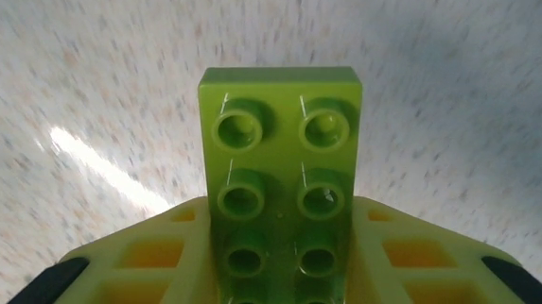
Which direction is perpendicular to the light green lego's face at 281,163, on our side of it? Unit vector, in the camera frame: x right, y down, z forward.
x=0.03, y=0.44, z=-0.90

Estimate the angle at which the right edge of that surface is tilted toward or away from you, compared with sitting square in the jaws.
3° away from me.

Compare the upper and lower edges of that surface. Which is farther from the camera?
The lower edge.

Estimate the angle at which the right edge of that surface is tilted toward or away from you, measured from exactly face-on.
4° away from me.

